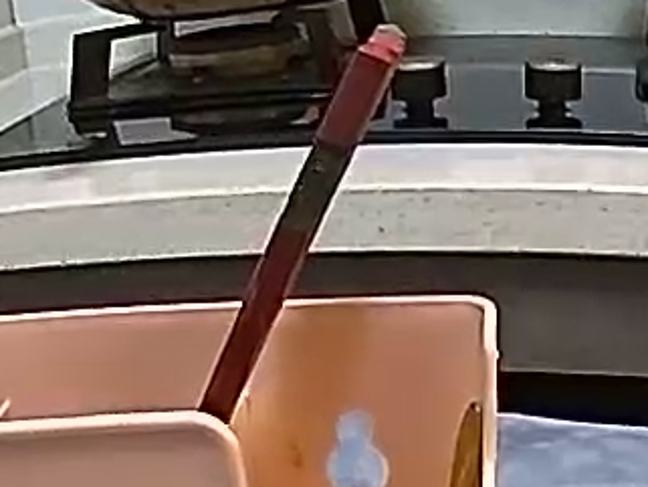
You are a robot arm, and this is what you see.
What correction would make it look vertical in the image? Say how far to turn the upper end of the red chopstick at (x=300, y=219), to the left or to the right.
Turn it 24° left

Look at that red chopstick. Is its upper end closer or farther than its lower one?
Closer

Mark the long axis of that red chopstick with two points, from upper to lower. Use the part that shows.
(x=390, y=24) and (x=214, y=417)

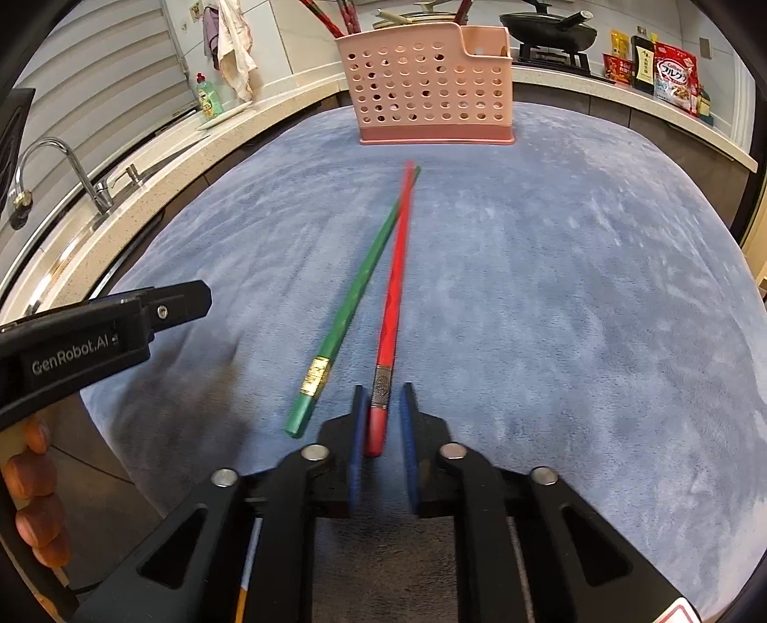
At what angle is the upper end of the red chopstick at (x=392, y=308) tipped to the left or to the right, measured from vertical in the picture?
7° right

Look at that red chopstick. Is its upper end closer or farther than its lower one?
Farther

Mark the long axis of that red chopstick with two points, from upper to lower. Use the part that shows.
(x=411, y=161) and (x=372, y=456)

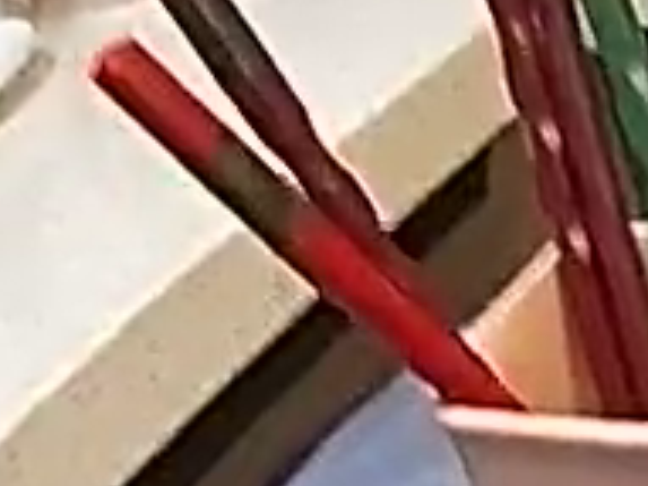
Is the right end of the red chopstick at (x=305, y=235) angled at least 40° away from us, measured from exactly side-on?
No

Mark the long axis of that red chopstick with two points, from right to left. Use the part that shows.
(x=512, y=415) and (x=102, y=52)

